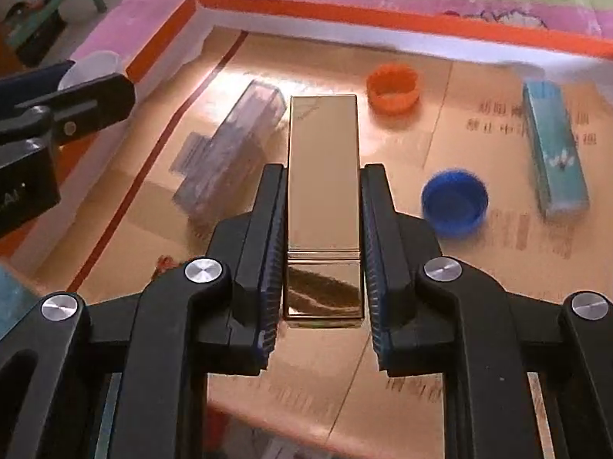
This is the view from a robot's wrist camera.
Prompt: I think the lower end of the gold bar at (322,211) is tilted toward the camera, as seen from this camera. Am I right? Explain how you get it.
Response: Ends: lower (324,326); upper (322,94)
Axis, upper to lower (right, down, forward): x=-0.01, y=0.95, z=-0.31
Result: Yes

